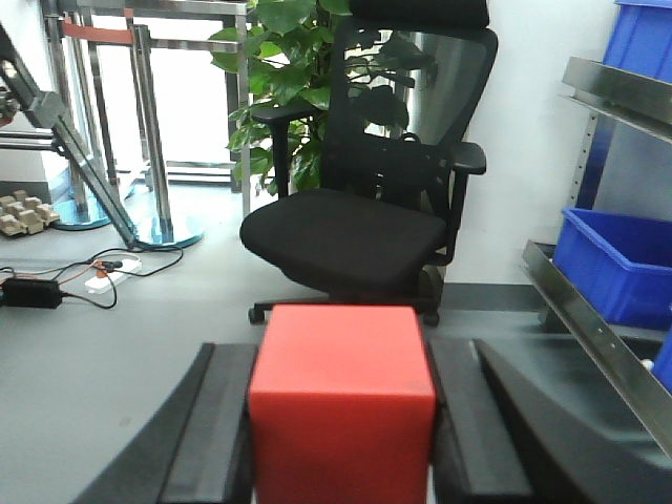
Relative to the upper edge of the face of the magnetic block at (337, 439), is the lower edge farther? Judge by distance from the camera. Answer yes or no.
yes

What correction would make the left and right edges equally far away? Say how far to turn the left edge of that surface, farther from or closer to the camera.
turn it closer to the camera by 3 deg

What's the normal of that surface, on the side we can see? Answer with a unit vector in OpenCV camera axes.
x=-0.04, y=0.34, z=-0.94

